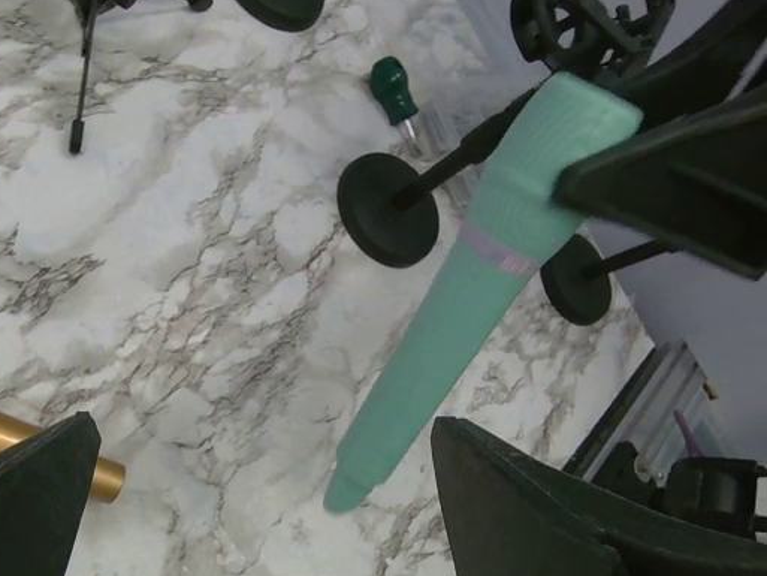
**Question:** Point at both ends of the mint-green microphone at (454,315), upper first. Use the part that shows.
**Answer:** (589,83) and (336,515)

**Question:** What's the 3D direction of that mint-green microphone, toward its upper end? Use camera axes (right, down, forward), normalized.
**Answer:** x=0.40, y=-0.83, z=-0.39

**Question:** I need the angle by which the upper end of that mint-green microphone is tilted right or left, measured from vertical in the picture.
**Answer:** 30° right

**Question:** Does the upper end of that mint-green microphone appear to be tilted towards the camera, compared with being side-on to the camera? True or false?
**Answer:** true

